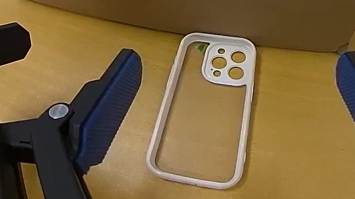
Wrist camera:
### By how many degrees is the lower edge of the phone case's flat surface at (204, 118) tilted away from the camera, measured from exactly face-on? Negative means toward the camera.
-23

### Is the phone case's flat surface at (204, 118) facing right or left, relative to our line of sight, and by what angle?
2° left

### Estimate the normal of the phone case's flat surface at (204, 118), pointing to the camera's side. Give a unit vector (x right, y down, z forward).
[-0.11, -0.46, -0.88]

